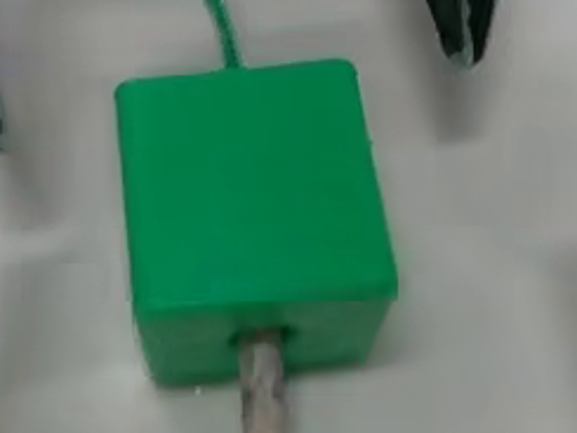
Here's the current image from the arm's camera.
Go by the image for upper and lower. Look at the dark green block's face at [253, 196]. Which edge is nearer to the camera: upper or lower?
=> Lower.
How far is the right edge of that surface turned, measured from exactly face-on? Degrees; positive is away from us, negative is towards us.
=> 1
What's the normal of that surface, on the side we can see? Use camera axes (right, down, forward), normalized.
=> [0.05, -0.39, -0.92]
